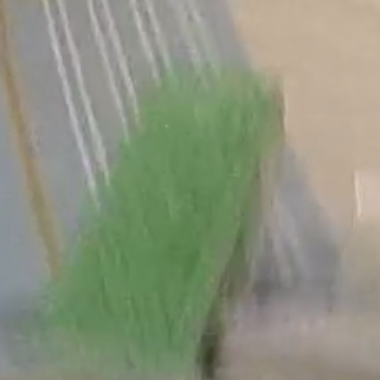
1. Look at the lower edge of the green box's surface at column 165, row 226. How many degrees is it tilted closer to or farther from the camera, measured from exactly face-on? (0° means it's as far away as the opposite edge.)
49° closer
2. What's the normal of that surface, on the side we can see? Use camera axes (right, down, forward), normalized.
(0.08, -0.77, -0.63)
